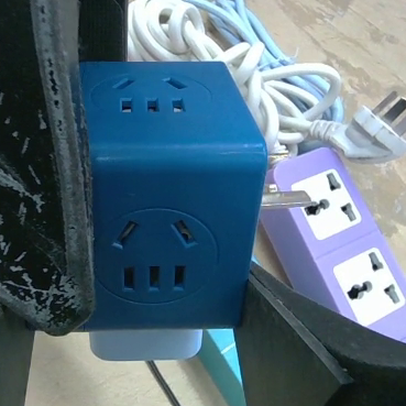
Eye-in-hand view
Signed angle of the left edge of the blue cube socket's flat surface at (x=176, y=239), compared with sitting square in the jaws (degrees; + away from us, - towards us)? -3
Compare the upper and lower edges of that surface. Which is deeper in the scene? The lower edge
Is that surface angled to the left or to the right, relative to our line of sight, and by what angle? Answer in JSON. {"direction": "right", "degrees": 8}
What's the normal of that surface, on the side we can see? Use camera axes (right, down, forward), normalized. (0.16, 0.52, -0.84)
